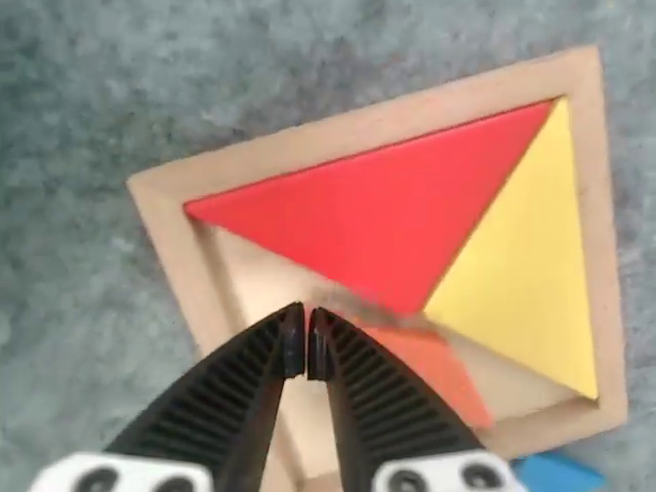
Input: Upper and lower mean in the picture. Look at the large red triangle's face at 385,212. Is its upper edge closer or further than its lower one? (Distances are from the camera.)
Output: Closer
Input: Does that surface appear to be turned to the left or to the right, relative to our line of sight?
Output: To the right
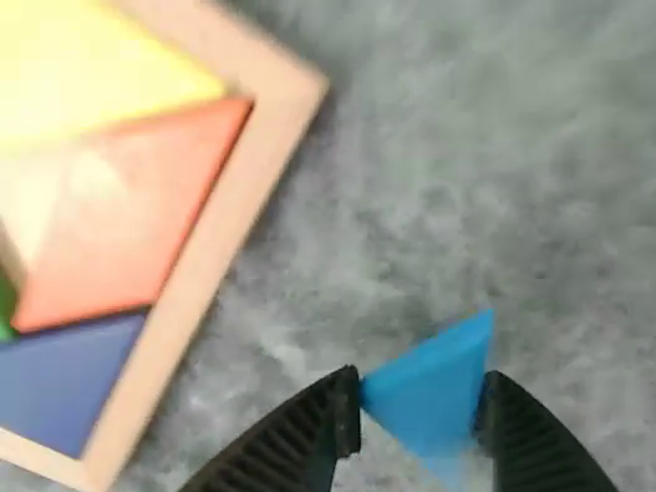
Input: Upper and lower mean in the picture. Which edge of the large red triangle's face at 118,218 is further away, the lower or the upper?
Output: The lower edge
